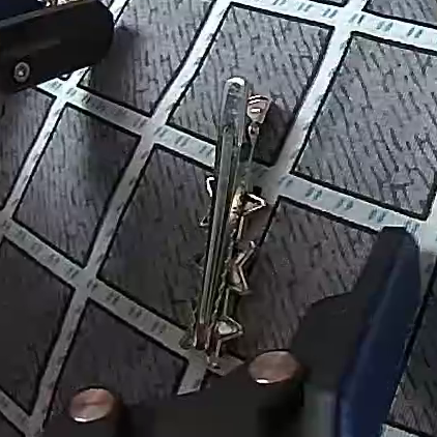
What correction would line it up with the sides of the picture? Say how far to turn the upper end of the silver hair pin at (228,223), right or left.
Turn it 7 deg left
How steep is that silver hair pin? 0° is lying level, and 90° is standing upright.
4 deg
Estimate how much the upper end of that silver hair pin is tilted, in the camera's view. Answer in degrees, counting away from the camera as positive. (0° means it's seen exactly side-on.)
10
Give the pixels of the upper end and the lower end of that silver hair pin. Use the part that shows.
(250,80) and (217,367)
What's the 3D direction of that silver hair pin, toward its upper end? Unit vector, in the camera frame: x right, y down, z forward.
x=0.15, y=-0.97, z=0.17
